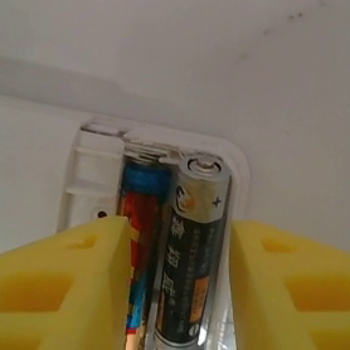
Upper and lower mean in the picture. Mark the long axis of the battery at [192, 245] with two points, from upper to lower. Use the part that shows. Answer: [209, 154] and [173, 346]
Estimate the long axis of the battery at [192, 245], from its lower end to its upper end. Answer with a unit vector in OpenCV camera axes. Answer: [0.17, -0.93, -0.34]
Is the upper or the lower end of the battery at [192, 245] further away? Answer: The lower end
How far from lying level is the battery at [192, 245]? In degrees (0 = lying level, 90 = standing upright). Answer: 5°
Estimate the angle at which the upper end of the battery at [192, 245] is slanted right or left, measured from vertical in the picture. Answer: 11° right
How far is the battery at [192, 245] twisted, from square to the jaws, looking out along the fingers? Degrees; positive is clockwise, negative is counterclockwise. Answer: 10
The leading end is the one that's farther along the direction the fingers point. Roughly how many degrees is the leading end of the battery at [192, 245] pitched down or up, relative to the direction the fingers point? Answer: 71° up
